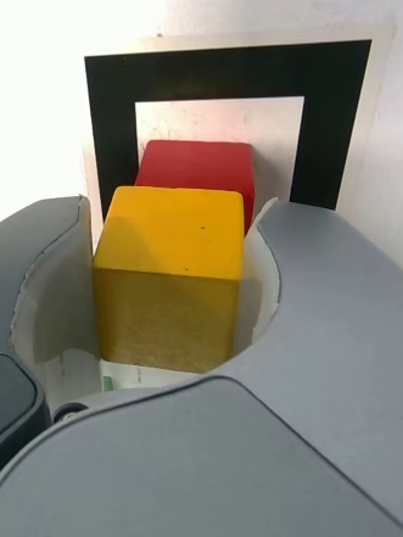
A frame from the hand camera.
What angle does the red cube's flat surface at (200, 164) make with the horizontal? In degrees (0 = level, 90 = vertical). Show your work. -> Normal (right, down, forward): [0.07, -0.80, -0.60]
Up: [-0.03, 0.63, -0.78]
Result: 88 degrees
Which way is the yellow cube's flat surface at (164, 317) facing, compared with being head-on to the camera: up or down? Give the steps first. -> Normal (right, down, forward): [-0.05, 0.50, -0.86]
Result: Down
